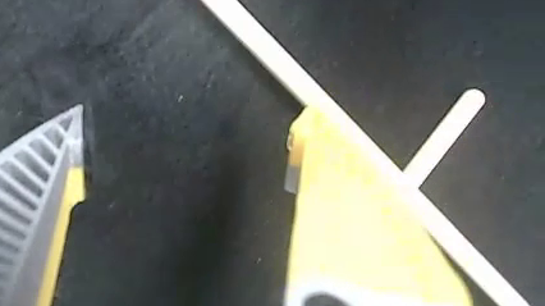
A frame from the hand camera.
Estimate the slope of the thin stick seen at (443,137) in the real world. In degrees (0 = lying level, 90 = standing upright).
0 degrees

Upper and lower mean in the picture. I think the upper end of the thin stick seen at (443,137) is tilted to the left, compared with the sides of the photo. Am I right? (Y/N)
N

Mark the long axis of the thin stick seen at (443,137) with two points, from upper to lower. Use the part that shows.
(479,90) and (408,182)

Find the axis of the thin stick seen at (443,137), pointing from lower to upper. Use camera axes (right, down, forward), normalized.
[0.62, -0.78, 0.05]

